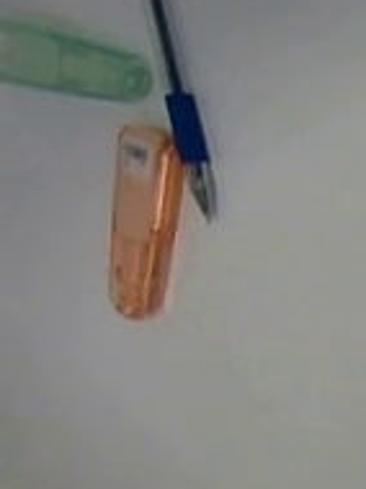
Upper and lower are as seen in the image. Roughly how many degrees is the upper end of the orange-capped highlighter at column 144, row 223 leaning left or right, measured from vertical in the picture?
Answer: 6° right
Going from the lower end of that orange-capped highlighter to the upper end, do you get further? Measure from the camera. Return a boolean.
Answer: False
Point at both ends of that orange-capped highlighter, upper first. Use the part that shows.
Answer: column 154, row 127 and column 134, row 318
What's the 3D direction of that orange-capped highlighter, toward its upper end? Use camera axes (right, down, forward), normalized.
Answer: [0.13, -0.95, -0.29]
